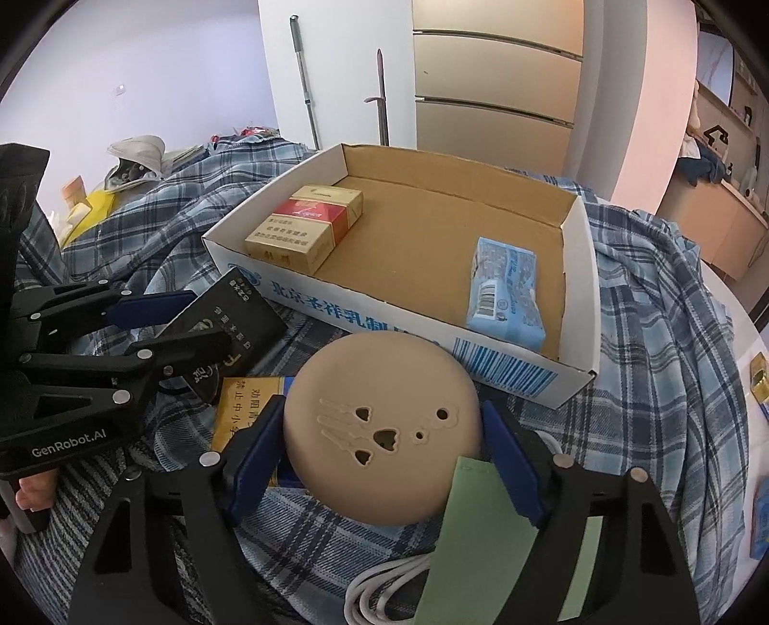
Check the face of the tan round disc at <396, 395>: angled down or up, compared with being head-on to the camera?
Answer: Up
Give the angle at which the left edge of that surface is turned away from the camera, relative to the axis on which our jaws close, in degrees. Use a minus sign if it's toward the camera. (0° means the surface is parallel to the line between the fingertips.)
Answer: -7
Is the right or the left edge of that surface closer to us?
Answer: The left edge
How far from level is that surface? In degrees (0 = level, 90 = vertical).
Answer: 9 degrees
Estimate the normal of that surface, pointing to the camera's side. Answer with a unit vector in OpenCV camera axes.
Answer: (0.12, -0.63, -0.76)
